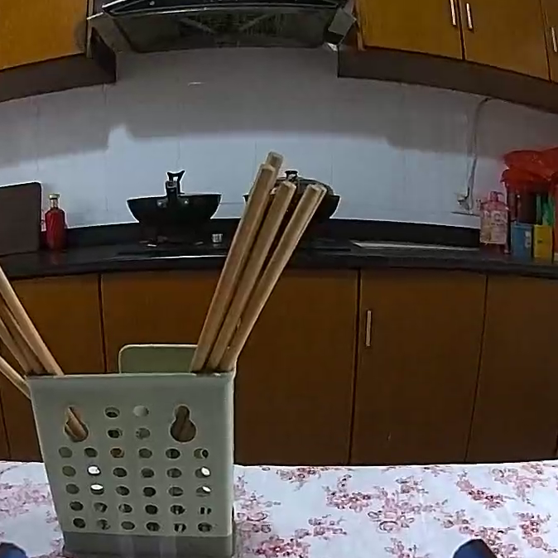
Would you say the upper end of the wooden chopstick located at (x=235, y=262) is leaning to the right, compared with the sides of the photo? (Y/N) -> Y
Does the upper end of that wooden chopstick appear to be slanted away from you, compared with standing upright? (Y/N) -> N
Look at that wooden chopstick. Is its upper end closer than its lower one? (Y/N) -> Y
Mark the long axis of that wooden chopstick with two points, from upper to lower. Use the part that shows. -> (x=275, y=152) and (x=196, y=372)
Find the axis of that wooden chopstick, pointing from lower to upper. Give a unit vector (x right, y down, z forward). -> (0.35, -0.83, -0.44)
